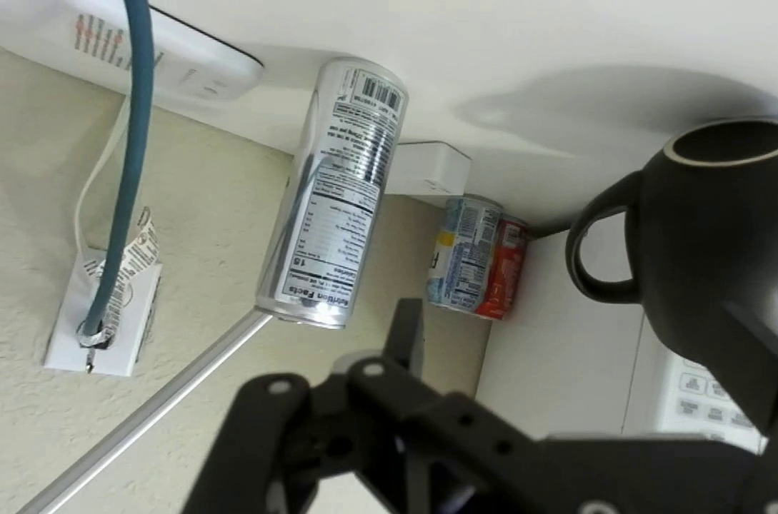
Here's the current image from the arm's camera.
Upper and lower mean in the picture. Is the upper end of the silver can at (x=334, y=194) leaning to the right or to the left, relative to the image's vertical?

right

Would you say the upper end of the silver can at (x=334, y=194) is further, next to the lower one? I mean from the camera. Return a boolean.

true

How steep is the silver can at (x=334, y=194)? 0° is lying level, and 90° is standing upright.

89°

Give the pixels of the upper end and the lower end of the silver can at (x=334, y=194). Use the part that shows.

(x=369, y=62) and (x=301, y=323)

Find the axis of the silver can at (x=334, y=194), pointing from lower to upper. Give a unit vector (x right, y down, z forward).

[0.23, -0.97, 0.10]

